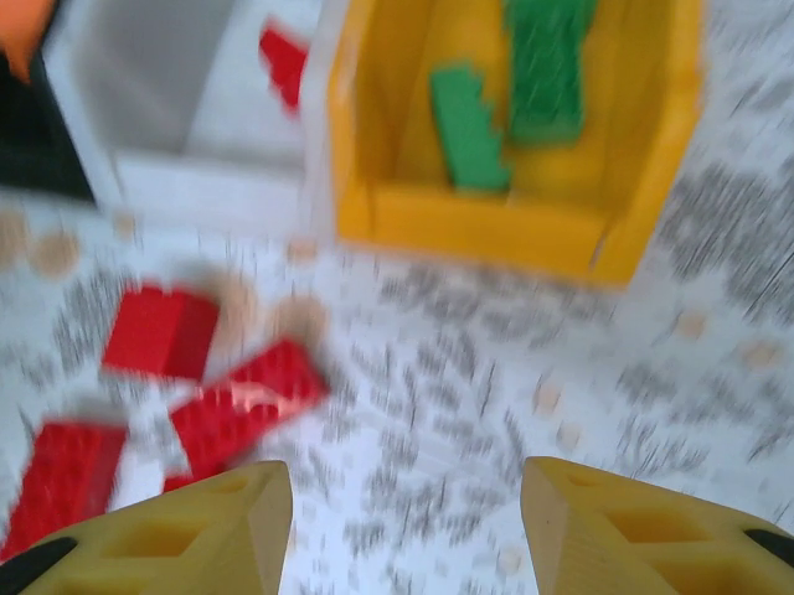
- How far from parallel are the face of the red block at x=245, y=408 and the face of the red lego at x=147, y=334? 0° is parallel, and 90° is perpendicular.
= 1°
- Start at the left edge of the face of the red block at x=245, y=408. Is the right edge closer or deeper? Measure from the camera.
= Closer
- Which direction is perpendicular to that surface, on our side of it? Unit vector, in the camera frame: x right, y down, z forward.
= [-0.13, -0.22, -0.97]
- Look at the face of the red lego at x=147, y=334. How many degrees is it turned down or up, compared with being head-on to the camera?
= 12° up
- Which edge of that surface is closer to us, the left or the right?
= The right edge
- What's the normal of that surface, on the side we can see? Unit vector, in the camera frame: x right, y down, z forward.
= [-0.15, -0.23, -0.96]
